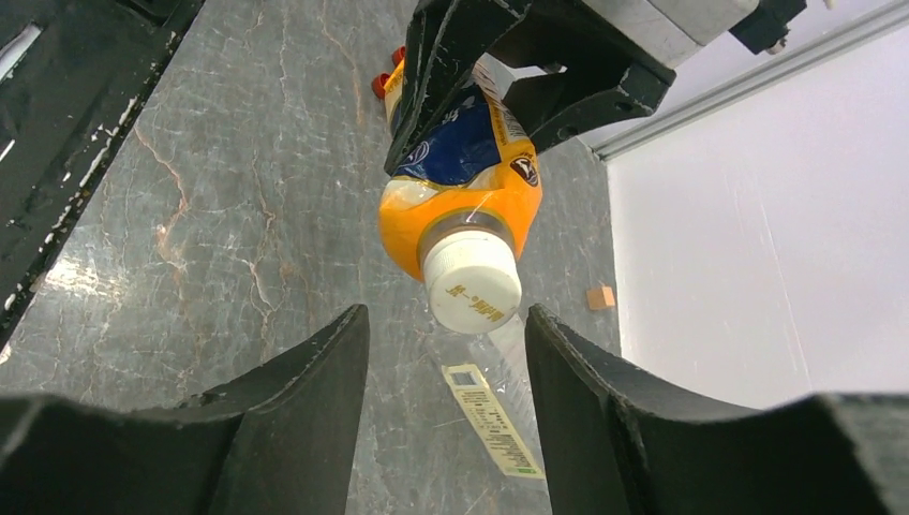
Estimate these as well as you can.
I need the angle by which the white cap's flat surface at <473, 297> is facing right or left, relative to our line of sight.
5 deg right
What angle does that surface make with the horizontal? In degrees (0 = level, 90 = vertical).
67 deg
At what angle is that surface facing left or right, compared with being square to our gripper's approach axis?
2 deg right
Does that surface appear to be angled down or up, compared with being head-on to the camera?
down
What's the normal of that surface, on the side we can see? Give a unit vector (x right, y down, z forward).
(0.03, 0.59, -0.81)
